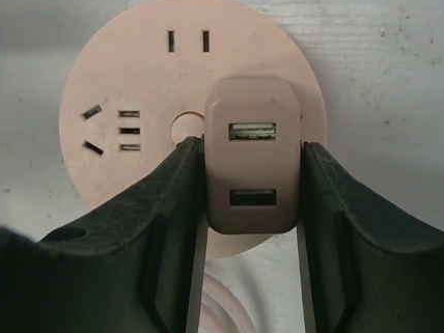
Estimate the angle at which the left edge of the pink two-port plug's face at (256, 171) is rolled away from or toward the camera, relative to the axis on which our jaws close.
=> 4° away
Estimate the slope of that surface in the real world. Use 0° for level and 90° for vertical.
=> 11°
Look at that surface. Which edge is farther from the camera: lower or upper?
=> lower
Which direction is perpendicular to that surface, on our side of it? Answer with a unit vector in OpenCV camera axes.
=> x=-0.14, y=0.30, z=-0.94
